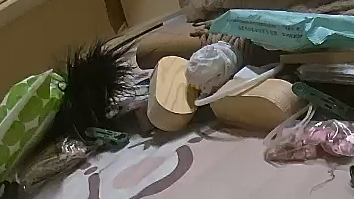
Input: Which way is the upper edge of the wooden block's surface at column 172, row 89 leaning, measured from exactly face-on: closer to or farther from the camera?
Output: farther from the camera
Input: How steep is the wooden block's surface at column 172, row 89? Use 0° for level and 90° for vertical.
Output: 45 degrees
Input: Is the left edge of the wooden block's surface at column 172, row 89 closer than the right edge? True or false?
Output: true
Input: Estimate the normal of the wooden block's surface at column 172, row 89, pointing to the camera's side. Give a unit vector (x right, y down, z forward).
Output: x=0.32, y=-0.70, z=-0.64
